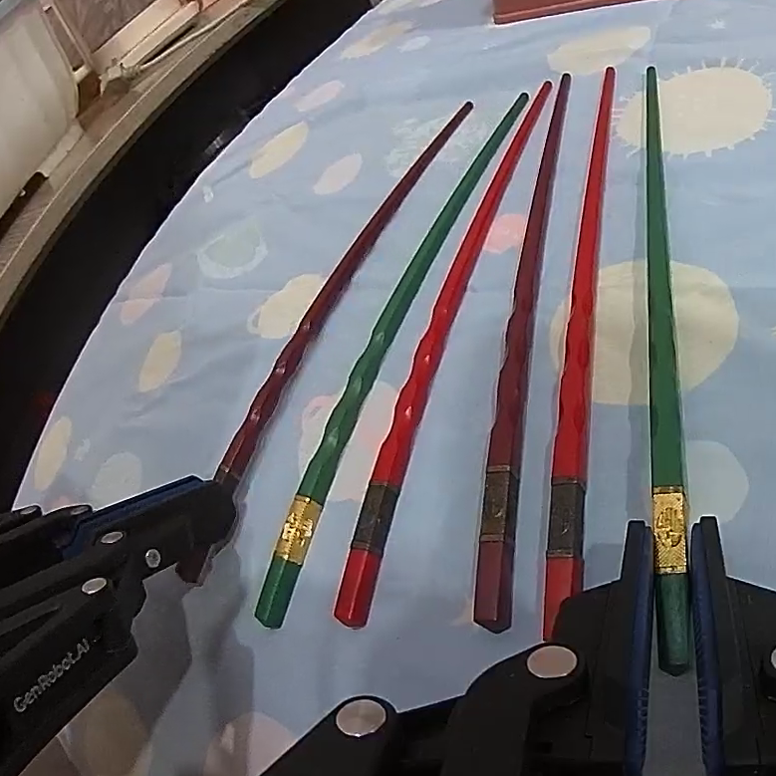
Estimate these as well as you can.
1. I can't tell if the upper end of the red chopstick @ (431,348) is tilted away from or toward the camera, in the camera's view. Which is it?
away
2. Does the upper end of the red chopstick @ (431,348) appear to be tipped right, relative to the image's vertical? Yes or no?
yes
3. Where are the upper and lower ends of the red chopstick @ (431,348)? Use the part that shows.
(548,82) and (349,626)
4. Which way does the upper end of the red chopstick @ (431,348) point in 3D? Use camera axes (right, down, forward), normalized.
(0.32, -0.85, 0.42)
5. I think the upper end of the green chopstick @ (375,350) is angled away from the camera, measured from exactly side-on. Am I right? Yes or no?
yes
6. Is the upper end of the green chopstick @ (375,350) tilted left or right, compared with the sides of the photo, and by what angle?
right by 26°
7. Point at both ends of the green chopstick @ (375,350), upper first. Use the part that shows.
(526,93) and (266,626)
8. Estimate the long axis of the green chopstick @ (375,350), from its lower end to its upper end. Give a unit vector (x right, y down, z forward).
(0.40, -0.85, 0.36)
